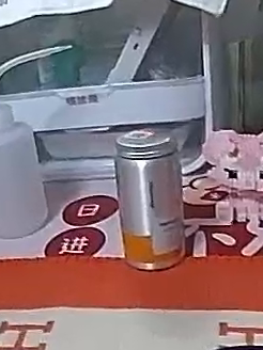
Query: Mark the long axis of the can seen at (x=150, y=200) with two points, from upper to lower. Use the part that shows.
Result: (x=143, y=130) and (x=158, y=270)
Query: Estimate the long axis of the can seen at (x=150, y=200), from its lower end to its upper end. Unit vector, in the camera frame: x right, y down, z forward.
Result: [-0.12, -0.95, -0.30]
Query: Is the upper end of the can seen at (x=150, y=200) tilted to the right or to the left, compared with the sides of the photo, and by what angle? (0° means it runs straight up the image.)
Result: 6° to the left
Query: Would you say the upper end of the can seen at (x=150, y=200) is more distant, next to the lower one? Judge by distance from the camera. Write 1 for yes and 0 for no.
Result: 0
